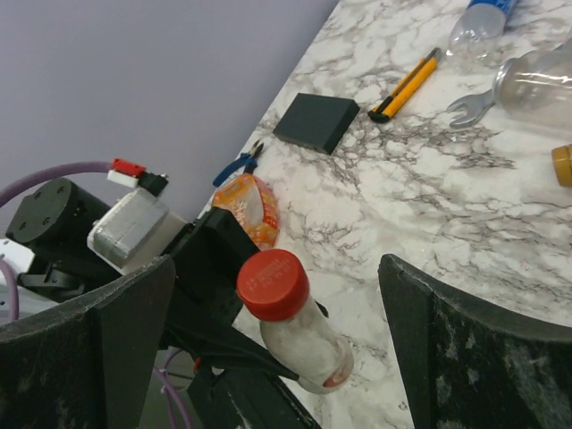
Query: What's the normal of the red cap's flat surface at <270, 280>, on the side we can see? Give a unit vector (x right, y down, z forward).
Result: [-0.24, -0.63, -0.74]
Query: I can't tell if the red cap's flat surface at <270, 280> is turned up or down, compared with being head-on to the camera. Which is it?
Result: up
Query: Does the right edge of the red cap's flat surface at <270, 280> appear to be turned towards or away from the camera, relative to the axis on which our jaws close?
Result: towards
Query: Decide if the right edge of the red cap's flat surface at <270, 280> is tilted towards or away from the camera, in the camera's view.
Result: towards
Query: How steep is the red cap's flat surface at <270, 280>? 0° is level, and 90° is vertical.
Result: 25 deg
